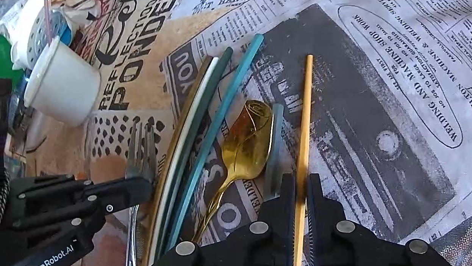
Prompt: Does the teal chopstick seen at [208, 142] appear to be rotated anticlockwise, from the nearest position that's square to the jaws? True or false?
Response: false

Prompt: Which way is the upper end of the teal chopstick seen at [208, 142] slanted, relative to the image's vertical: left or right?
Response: right

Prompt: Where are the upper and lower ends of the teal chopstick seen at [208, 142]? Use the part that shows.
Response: [261, 34] and [168, 254]

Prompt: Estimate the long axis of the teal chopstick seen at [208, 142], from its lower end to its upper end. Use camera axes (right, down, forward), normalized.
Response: (0.40, -0.91, 0.10)

